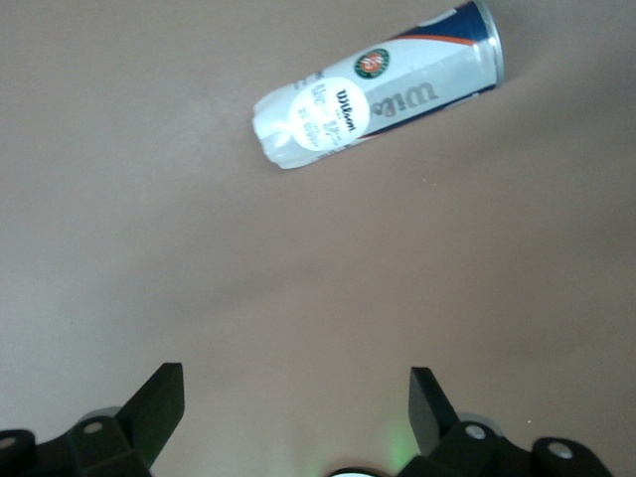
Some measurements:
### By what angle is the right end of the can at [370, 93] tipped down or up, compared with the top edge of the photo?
Up by 23 deg.

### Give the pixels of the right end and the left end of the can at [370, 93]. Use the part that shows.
[499, 38] and [259, 141]

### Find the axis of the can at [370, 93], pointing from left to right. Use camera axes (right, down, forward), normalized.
[0.91, -0.30, -0.29]

